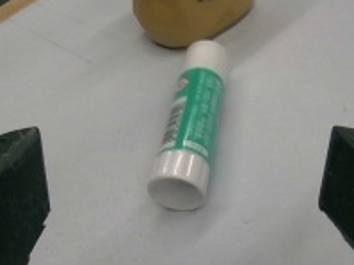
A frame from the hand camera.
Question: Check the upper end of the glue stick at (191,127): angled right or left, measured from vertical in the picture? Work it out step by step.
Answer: Ends: upper (209,40); lower (174,209)
Result: Right

